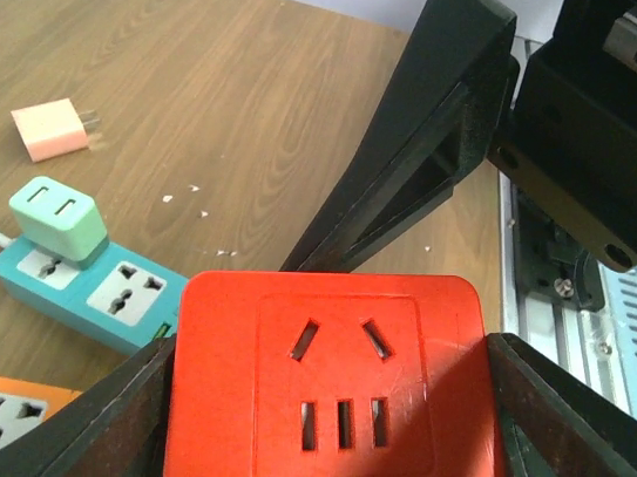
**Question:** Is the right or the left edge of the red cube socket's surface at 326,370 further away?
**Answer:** right

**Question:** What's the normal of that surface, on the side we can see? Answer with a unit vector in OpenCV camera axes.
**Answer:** [0.15, -0.37, -0.92]

